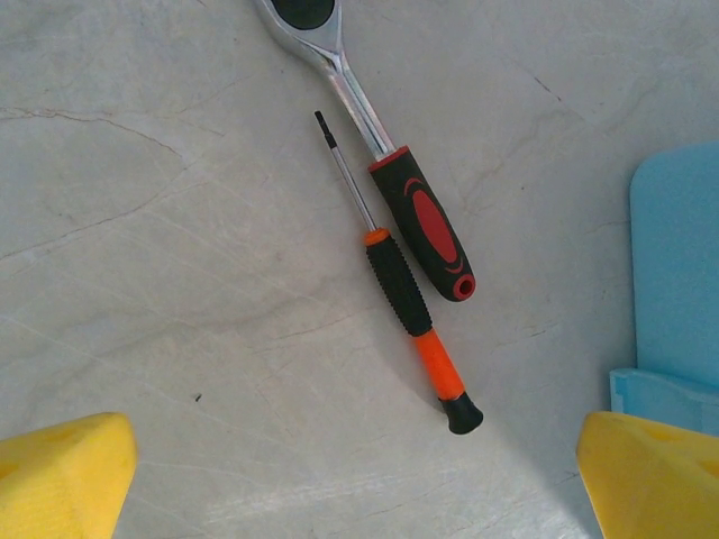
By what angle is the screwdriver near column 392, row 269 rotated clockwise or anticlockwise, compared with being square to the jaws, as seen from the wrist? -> 26° anticlockwise
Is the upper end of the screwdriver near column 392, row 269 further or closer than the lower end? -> closer
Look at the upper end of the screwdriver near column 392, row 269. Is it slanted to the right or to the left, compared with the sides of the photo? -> to the left
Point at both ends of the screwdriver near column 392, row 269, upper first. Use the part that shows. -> column 316, row 111 and column 469, row 432
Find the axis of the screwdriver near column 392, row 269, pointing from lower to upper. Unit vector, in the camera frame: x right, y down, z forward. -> (-0.43, -0.89, -0.14)
